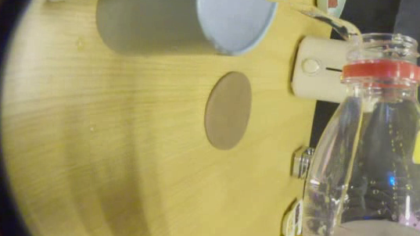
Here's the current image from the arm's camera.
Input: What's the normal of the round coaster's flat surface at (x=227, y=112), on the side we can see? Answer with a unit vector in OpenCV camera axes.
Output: [0.78, 0.17, -0.60]
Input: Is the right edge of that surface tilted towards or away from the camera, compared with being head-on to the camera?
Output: away from the camera
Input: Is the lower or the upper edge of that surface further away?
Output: the lower edge
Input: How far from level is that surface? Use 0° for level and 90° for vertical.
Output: 0°
